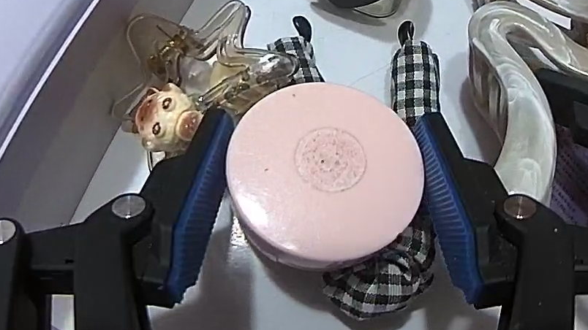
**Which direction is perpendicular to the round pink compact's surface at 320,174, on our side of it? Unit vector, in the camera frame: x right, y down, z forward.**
(0.07, -0.25, -0.97)

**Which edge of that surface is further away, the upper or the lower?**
The upper edge

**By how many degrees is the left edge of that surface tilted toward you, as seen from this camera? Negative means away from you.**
7

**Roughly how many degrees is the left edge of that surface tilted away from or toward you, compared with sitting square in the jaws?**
6° toward me

